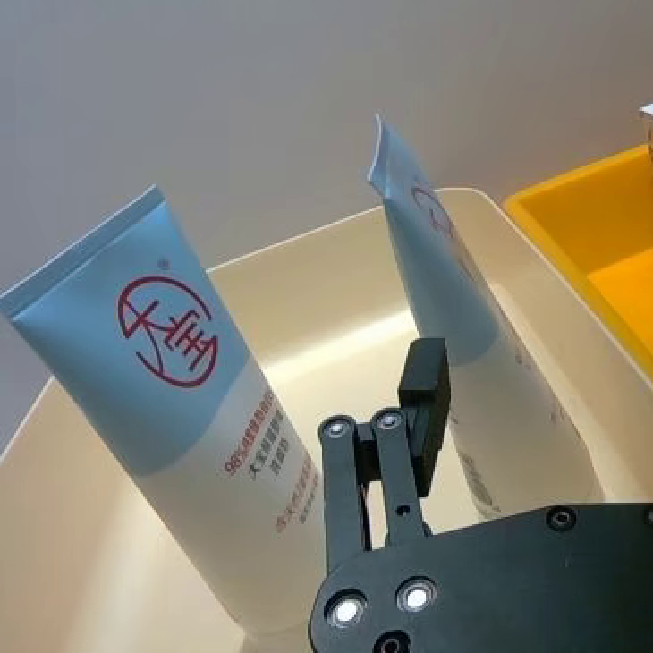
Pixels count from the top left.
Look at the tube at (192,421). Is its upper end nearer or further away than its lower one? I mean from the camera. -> nearer
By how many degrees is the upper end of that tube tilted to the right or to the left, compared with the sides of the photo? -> left by 32°
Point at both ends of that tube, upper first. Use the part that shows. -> (69,221) and (314,616)
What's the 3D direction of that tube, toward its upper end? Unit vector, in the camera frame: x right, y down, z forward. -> (-0.44, -0.85, -0.28)
